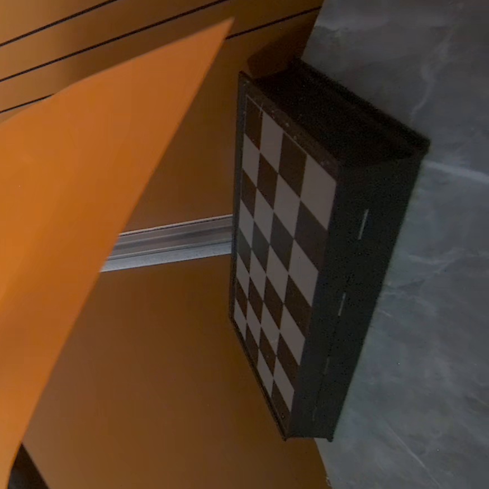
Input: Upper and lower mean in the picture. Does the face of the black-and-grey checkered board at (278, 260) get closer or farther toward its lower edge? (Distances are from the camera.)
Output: farther
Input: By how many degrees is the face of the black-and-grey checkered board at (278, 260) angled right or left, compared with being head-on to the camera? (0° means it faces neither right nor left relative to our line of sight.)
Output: 73° left
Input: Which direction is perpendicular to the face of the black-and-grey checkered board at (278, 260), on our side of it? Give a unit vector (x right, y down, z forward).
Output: (-0.95, 0.16, -0.25)
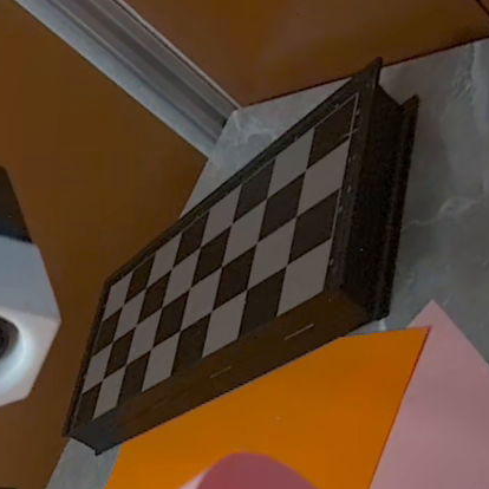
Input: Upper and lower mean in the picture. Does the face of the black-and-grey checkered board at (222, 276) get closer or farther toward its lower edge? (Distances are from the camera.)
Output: closer
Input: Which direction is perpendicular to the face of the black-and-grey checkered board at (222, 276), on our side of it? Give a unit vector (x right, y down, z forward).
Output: (-0.73, -0.53, -0.43)
